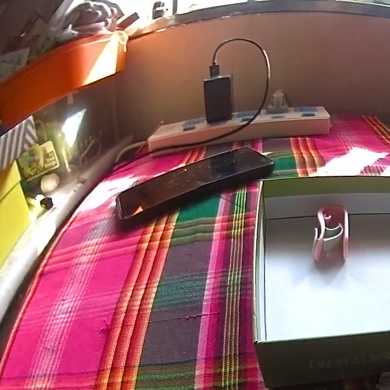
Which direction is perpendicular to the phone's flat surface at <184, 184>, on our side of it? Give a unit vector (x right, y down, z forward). x=-0.22, y=-0.88, z=-0.42
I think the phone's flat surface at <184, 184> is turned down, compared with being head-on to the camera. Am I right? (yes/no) No
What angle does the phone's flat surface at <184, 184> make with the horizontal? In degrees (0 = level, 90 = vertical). 1 degree
